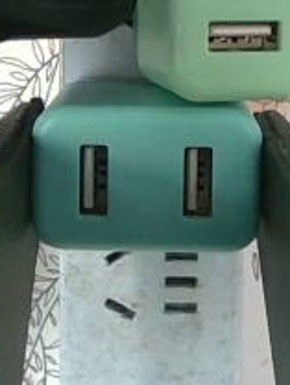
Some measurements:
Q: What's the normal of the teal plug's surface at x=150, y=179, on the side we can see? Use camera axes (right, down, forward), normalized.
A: [0.00, 0.25, -0.97]
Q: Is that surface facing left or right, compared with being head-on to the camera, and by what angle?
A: 0°
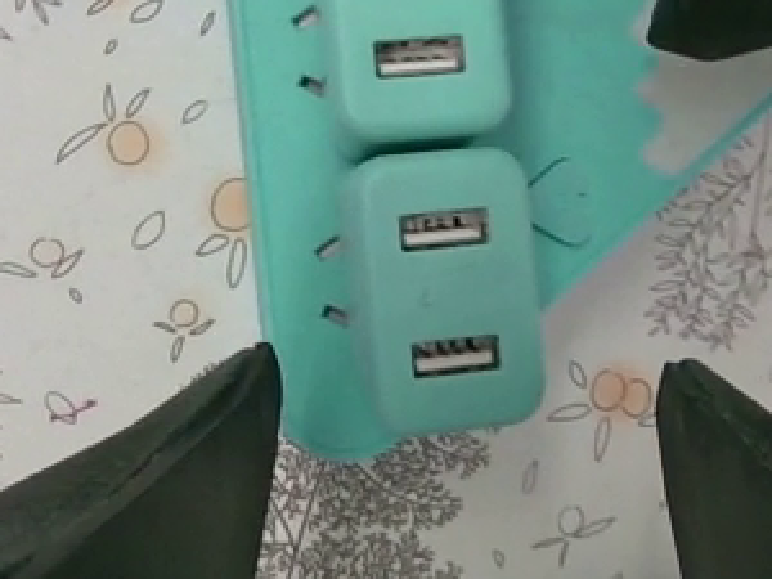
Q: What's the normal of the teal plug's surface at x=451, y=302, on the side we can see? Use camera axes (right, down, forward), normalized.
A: [0.11, 0.16, -0.98]
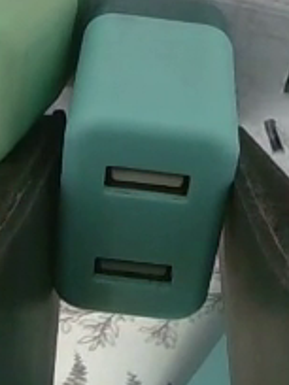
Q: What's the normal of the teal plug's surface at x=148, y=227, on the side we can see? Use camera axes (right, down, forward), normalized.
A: [-0.03, 0.57, -0.82]
